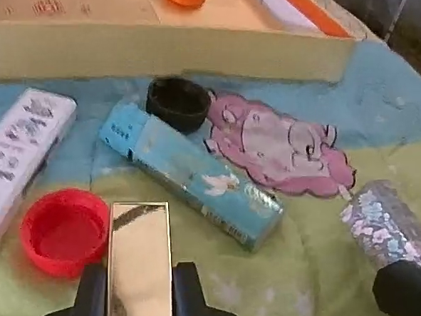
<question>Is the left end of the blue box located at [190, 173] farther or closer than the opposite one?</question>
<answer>farther</answer>
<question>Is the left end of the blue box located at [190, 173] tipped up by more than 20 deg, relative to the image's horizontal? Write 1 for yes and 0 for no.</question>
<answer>1</answer>
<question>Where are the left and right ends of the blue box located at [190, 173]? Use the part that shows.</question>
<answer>[109, 113] and [270, 234]</answer>
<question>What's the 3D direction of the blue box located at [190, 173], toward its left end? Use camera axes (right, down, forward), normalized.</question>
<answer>(-0.77, -0.55, 0.33)</answer>
